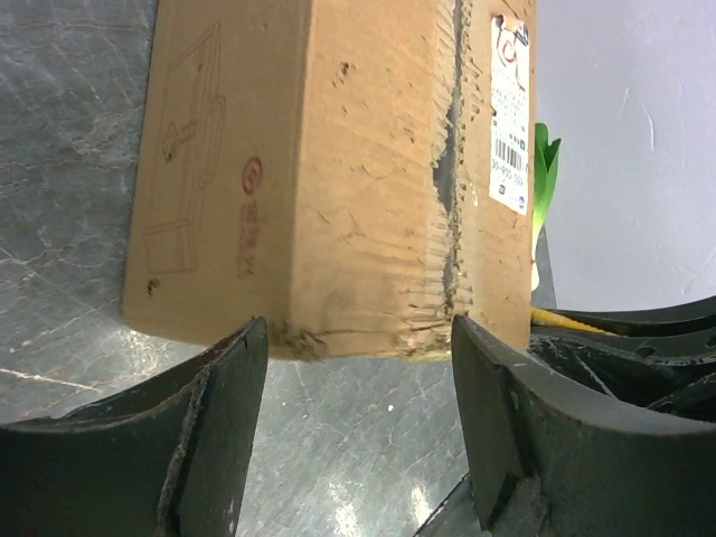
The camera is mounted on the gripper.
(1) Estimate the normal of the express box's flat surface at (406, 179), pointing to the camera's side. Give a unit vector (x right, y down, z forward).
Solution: x=0.70, y=-0.04, z=-0.72
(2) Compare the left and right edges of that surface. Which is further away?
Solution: The right edge
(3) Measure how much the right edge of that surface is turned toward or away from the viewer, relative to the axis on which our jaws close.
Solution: 45 deg away from the viewer
